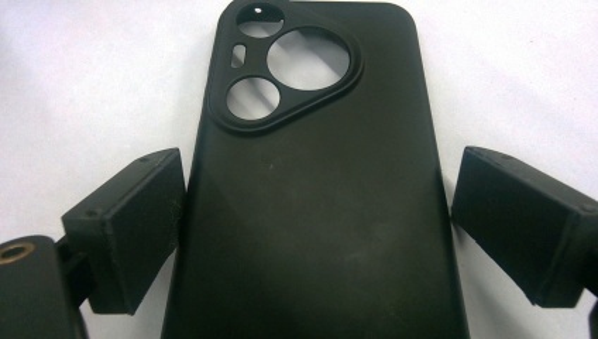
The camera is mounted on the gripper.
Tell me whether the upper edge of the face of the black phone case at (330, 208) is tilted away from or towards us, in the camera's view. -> Away from us.
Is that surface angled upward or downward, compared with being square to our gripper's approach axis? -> Upward.
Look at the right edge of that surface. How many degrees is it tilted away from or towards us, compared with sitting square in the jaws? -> 0 degrees.
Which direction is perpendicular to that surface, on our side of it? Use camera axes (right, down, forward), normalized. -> x=0.01, y=-0.41, z=-0.91
